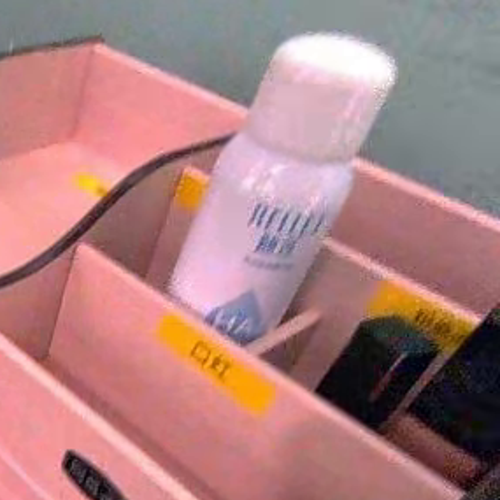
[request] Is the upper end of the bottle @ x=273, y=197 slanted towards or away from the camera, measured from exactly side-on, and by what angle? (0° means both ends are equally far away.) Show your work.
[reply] Ends: upper x=349, y=36; lower x=210, y=331
Axis, lower to upper (right, down, forward): x=0.35, y=-0.86, z=-0.36
Result: Towards the camera by 18°
